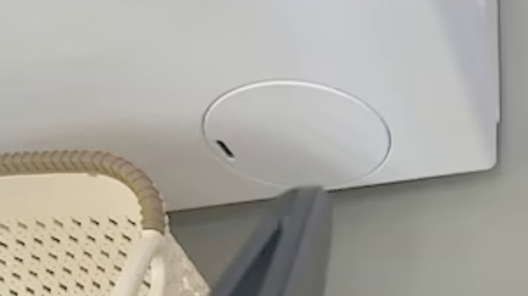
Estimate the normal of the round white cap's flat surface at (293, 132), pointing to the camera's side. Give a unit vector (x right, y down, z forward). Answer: [-0.14, 0.81, -0.57]
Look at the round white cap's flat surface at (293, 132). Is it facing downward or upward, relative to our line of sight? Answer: Down.
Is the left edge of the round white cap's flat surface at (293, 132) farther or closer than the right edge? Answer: Farther.
